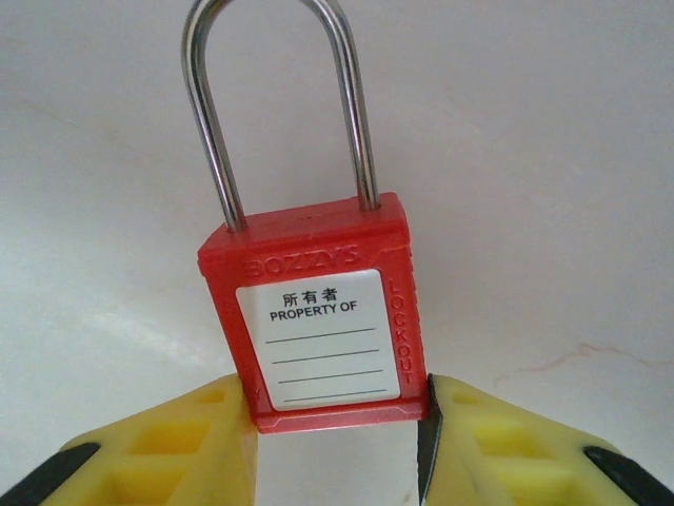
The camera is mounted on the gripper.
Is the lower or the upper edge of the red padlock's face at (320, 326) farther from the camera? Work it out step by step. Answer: Normal (right, down, forward): [-0.03, 0.37, -0.93]
Result: Lower.
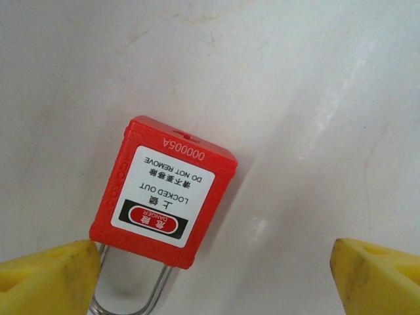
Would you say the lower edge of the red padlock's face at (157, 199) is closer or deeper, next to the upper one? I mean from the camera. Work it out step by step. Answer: Normal (right, down, forward): [0.10, 0.24, -0.97]
Result: Deeper.
